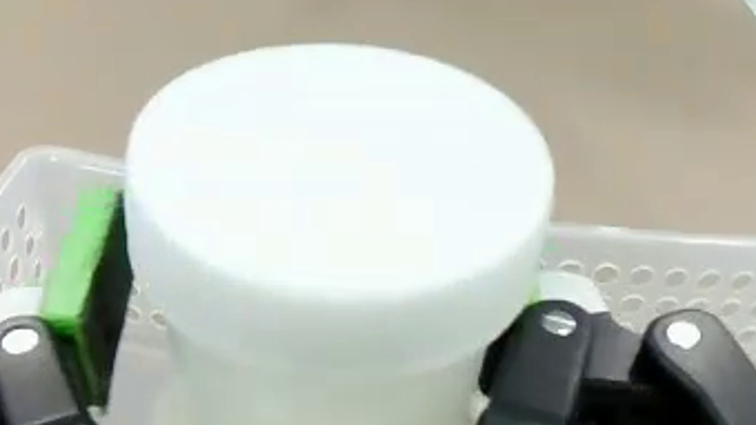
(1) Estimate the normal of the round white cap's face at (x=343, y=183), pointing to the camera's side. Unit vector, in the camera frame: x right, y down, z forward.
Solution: [0.06, -0.75, -0.66]
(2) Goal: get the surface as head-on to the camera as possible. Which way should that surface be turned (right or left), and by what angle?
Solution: Turn it left by 3 deg
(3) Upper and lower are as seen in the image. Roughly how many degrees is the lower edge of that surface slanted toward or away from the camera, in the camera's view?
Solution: Toward the camera by 51 deg
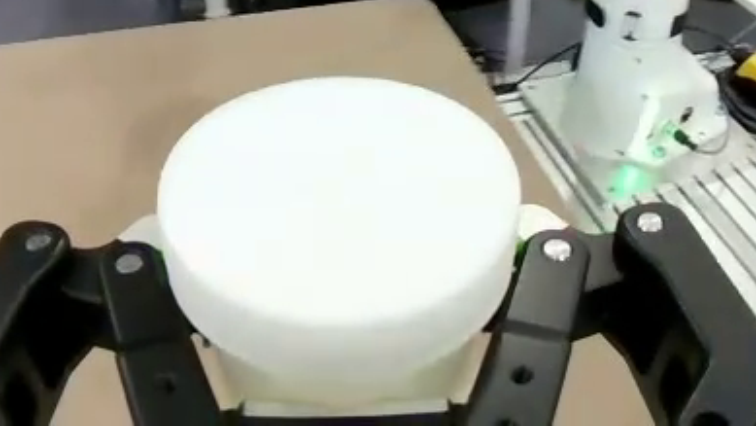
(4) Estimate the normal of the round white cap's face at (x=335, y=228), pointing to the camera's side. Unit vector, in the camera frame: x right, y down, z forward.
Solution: [-0.04, -0.61, -0.79]
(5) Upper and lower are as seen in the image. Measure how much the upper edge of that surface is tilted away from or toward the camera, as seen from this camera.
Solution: Away from the camera by 36 deg
